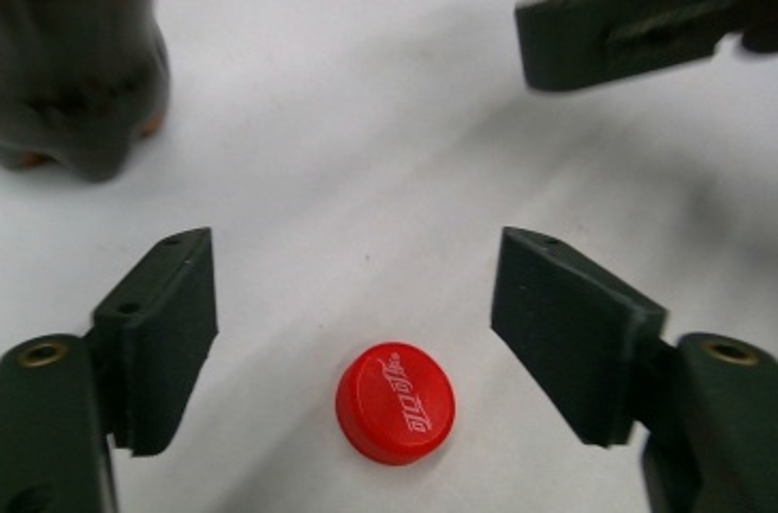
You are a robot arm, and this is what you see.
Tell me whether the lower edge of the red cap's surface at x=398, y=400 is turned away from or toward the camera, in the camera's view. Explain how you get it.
Normal (right, down, forward): (0.32, -0.51, -0.80)
Result: Toward.
